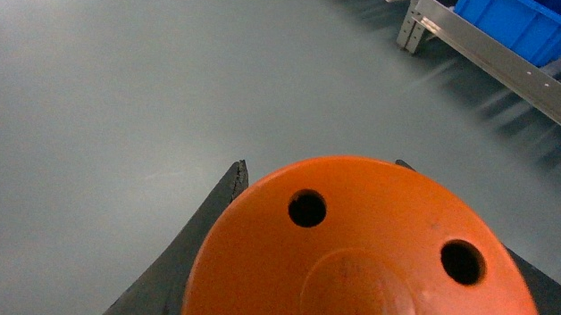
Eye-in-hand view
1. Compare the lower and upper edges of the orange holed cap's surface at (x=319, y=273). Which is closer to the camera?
The lower edge
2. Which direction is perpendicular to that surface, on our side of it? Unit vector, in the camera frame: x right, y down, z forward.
(-0.04, -0.53, -0.84)
